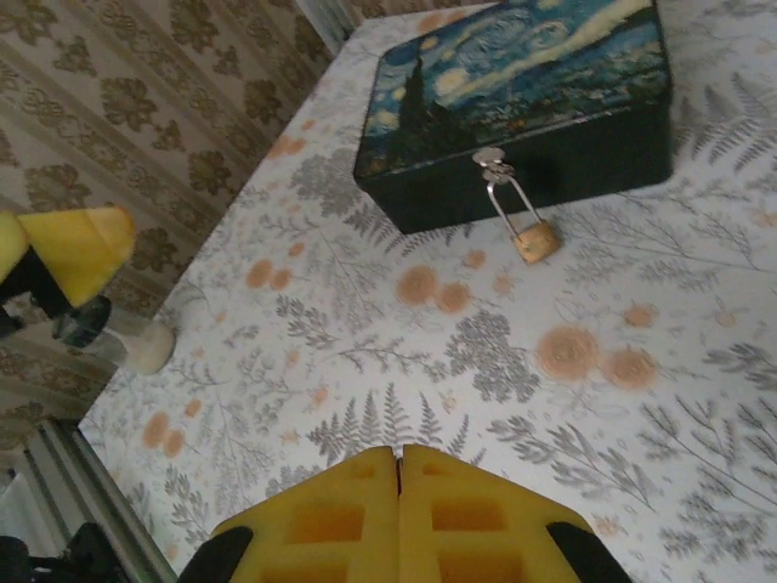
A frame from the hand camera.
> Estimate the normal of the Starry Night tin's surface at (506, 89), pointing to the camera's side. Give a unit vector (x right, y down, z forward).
(-0.49, -0.46, -0.74)
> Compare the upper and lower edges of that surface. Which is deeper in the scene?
the upper edge
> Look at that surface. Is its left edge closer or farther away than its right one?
farther away
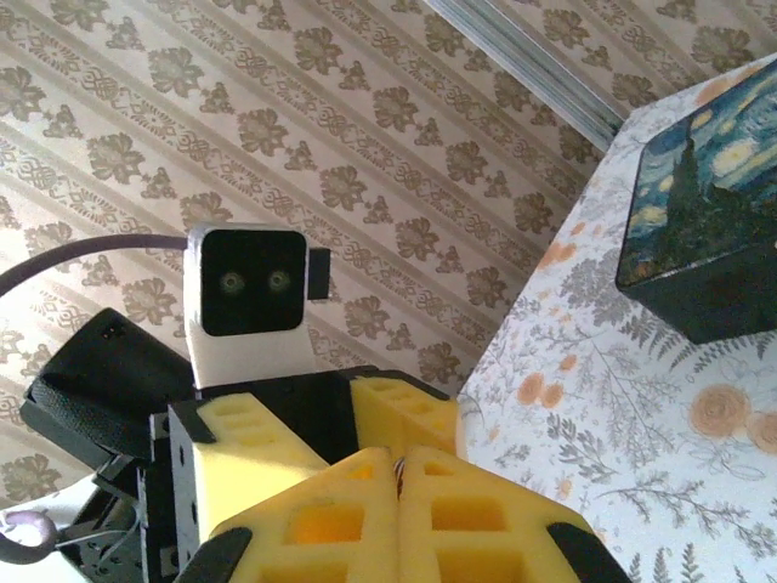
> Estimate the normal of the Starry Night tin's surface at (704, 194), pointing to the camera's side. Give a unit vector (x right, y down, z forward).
(-0.82, -0.52, -0.22)
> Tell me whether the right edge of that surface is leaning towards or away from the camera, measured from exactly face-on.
towards
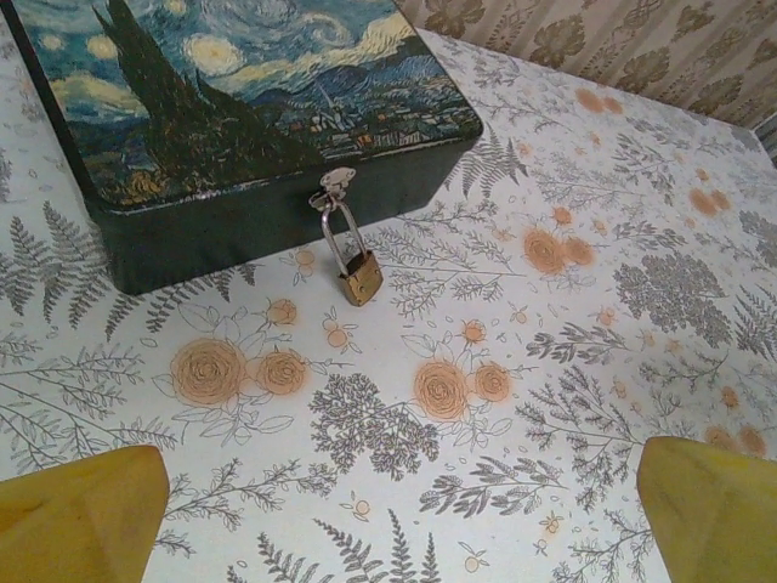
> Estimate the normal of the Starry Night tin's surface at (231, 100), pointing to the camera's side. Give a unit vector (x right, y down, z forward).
(0.35, -0.44, -0.83)
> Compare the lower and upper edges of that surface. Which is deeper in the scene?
the upper edge
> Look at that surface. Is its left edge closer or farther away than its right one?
closer
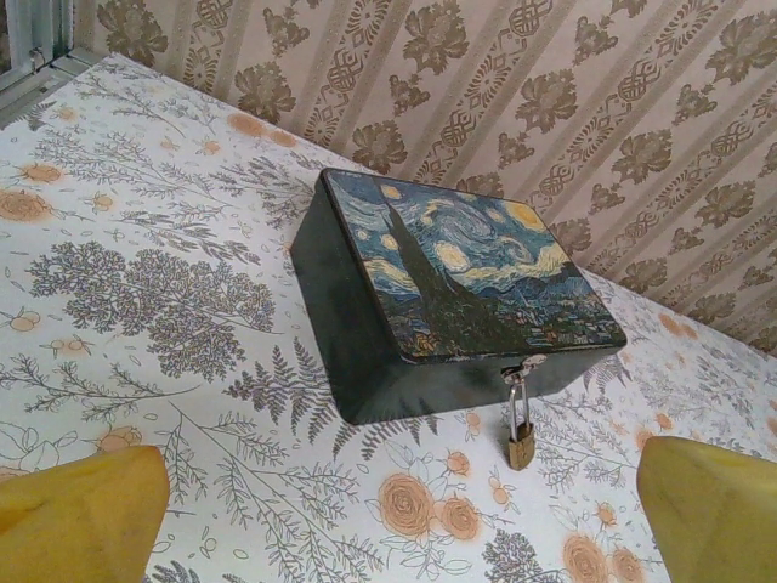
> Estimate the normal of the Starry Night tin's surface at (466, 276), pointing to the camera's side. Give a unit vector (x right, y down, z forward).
(0.43, -0.63, -0.65)
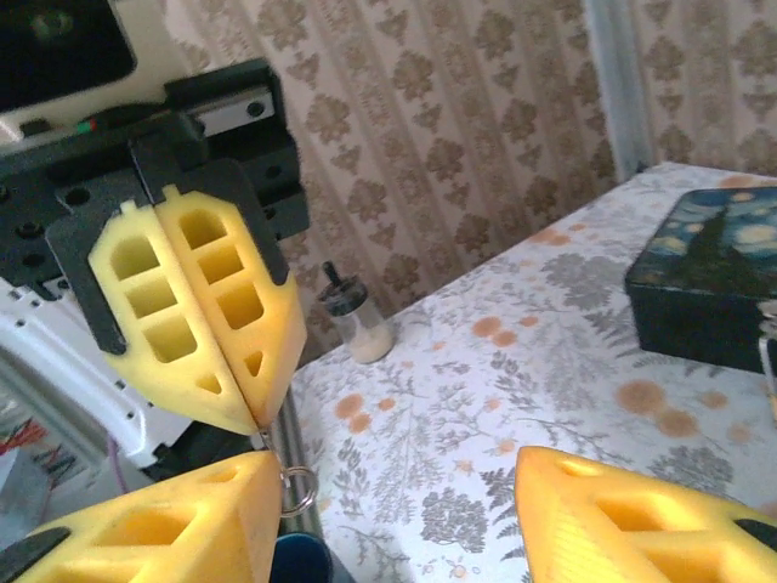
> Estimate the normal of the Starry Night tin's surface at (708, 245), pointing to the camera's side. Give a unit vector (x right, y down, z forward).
(-0.41, -0.79, -0.45)
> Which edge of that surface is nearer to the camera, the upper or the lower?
the lower edge
